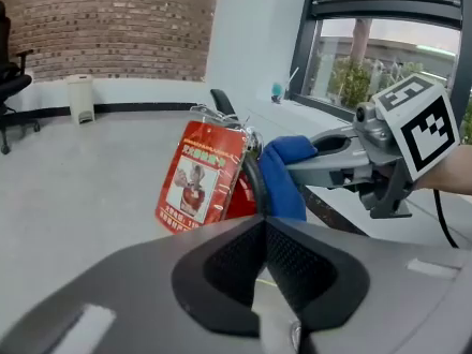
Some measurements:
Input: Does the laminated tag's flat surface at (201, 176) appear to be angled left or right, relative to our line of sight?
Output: Left.
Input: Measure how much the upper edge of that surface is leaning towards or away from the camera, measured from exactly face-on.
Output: 3° away.
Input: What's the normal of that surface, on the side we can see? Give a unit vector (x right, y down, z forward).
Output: (-0.41, -0.02, -0.91)
